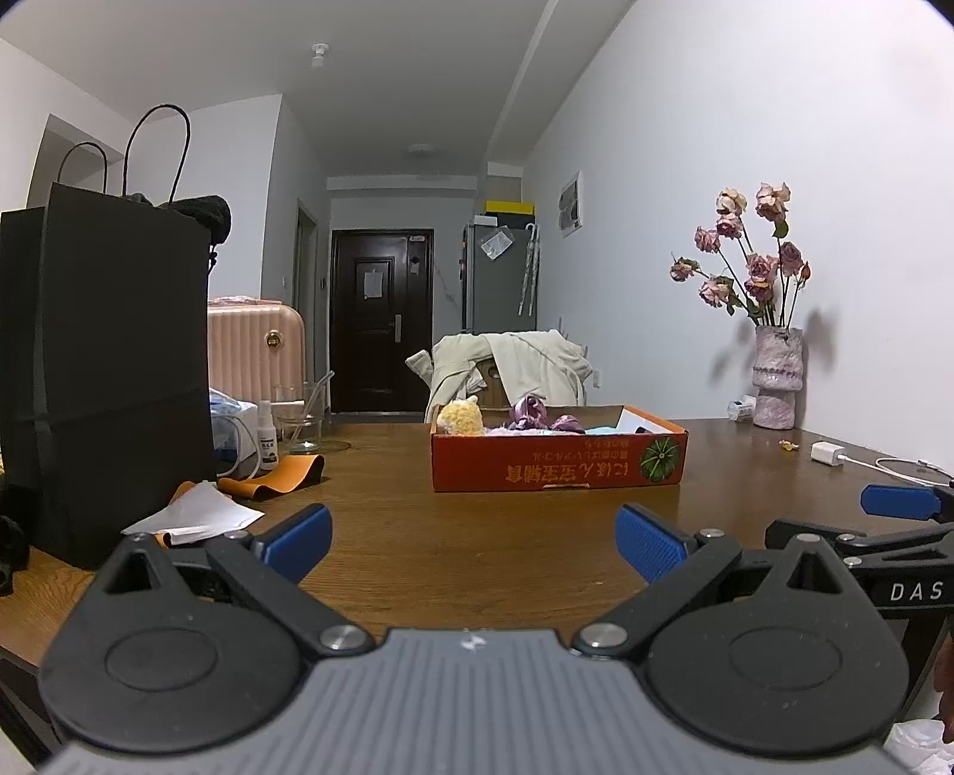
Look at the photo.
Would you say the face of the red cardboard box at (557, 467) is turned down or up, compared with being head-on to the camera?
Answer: Down
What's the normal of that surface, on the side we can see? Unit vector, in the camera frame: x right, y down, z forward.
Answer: [0.06, 0.17, -0.98]
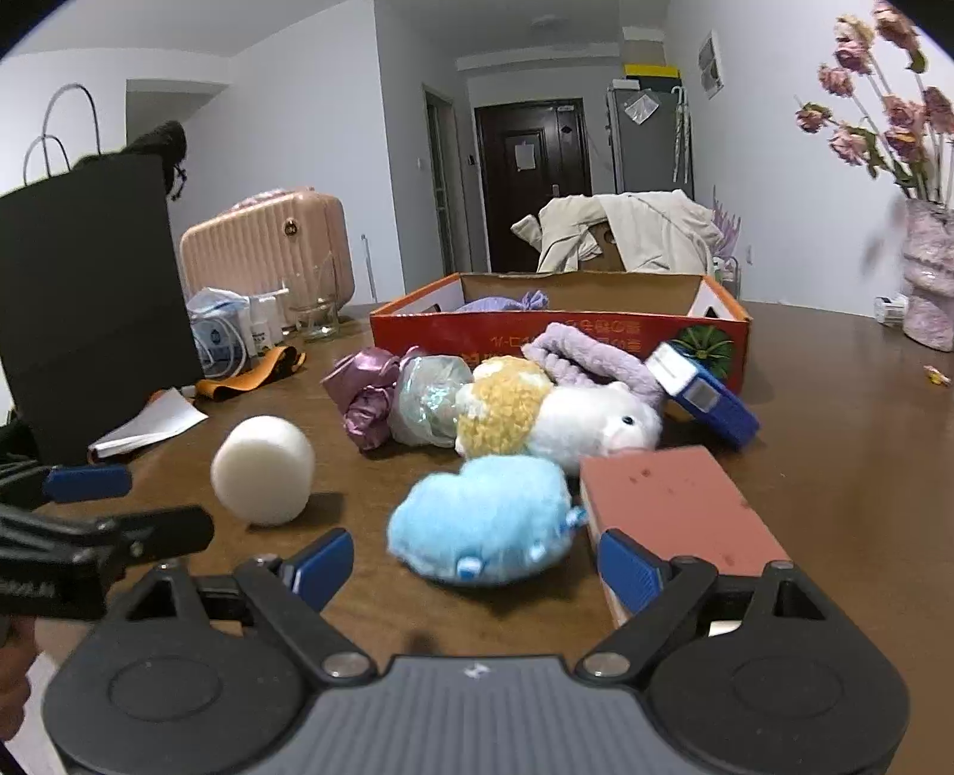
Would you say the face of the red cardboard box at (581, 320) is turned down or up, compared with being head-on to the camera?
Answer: Down
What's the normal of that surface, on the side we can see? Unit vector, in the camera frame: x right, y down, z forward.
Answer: [-0.32, 0.44, -0.84]
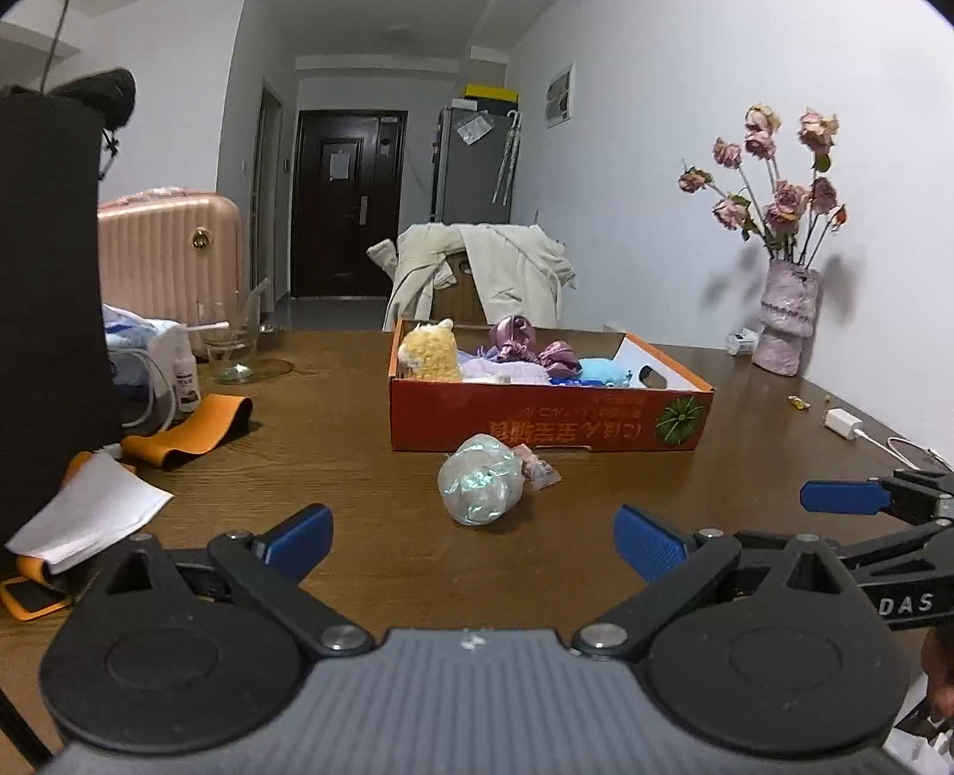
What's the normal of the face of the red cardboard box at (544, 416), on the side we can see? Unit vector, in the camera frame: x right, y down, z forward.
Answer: [0.12, 0.43, -0.90]
